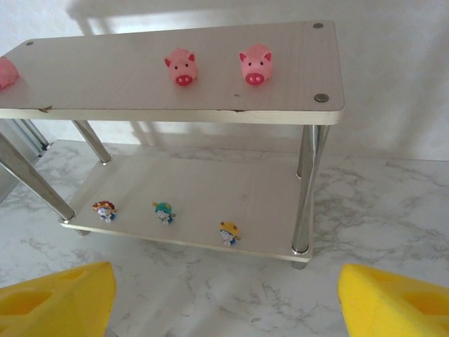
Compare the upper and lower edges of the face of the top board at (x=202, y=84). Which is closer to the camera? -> the lower edge
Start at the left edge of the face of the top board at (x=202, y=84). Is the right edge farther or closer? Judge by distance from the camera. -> closer
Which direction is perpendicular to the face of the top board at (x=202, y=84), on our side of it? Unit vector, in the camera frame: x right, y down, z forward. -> x=-0.14, y=-0.67, z=-0.73
